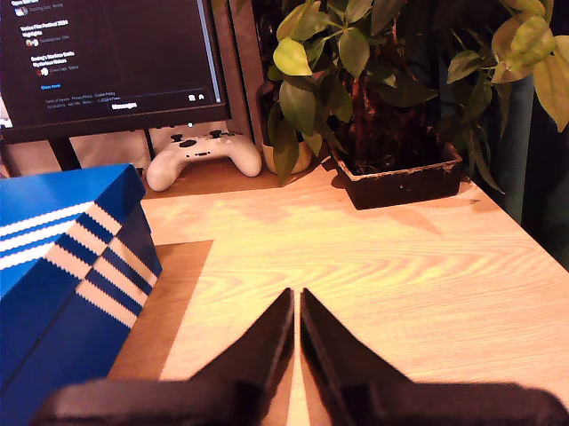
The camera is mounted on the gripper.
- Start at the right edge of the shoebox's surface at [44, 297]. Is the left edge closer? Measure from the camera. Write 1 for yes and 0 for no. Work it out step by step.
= Normal (right, down, forward): (1.00, -0.01, -0.05)
Result: 1
